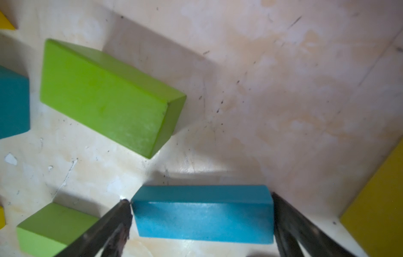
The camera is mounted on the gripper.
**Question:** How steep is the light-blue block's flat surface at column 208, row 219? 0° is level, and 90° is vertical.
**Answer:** 2 degrees.

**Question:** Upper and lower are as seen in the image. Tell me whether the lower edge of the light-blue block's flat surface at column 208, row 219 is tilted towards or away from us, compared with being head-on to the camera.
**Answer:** Away from us.

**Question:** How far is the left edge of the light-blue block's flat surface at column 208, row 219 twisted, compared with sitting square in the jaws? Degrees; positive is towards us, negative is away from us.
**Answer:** -7

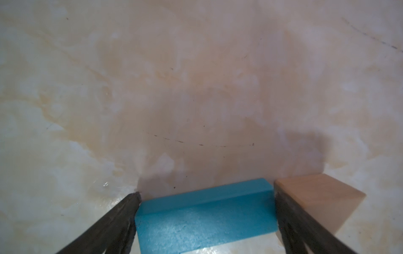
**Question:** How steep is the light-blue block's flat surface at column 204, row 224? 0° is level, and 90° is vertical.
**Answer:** 3 degrees.

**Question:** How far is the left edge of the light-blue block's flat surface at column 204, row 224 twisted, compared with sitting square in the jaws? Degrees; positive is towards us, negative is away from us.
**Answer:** 5

